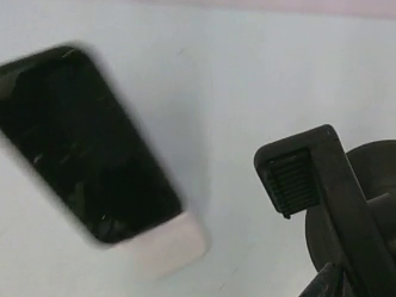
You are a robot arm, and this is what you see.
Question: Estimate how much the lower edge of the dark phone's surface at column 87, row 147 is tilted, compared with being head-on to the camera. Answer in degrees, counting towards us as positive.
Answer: -29

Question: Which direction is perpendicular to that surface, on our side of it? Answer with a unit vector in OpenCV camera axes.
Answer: [0.18, 0.48, -0.86]

